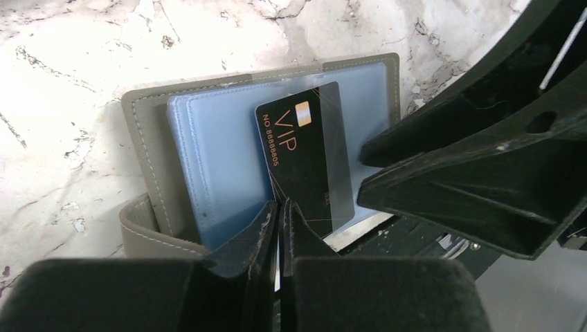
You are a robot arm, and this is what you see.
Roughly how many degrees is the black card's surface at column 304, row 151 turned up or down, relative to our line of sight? Down by 10 degrees.
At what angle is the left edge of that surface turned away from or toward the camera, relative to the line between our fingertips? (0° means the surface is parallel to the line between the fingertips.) Toward by 38 degrees.
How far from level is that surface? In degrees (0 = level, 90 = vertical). 9 degrees.
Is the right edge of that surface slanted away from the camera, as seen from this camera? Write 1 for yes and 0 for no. 1
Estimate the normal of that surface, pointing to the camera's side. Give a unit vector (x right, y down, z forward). [0.62, 0.17, -0.77]
